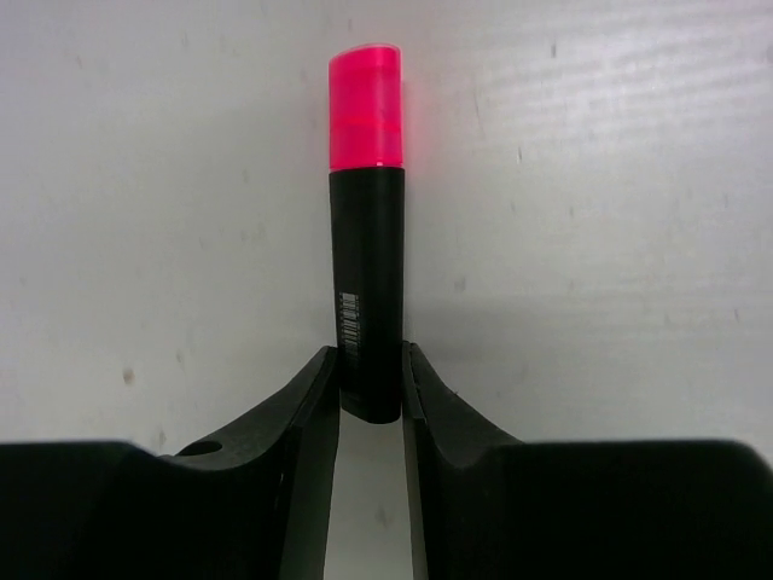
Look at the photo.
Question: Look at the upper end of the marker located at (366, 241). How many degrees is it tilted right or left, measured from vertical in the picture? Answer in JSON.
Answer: {"direction": "left", "degrees": 2}

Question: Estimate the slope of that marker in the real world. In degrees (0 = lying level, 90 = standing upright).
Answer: 1 degree

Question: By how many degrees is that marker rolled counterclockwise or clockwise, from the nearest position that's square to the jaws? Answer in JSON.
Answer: {"direction": "counterclockwise", "degrees": 1}

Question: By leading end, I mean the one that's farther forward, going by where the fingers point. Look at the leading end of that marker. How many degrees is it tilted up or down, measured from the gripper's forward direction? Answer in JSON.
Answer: {"direction": "up", "degrees": 48}

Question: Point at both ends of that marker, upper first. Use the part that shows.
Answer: (361, 45) and (372, 422)

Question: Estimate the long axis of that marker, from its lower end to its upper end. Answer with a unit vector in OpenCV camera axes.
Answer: [-0.03, -0.99, -0.13]

